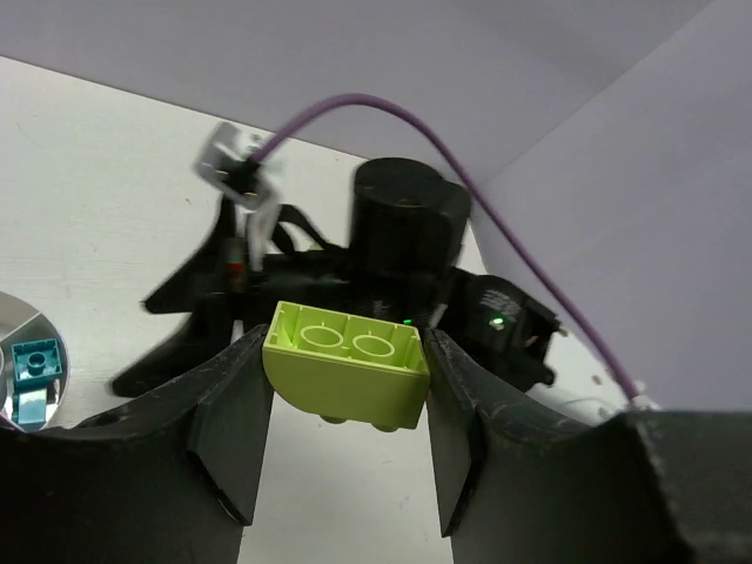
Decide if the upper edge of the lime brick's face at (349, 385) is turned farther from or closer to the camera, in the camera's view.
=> closer to the camera
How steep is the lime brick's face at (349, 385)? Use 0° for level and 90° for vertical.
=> 65°
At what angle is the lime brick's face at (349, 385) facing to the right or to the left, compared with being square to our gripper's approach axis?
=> 1° to the left
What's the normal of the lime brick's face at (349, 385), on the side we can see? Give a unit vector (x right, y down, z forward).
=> (-0.01, 0.45, -0.89)
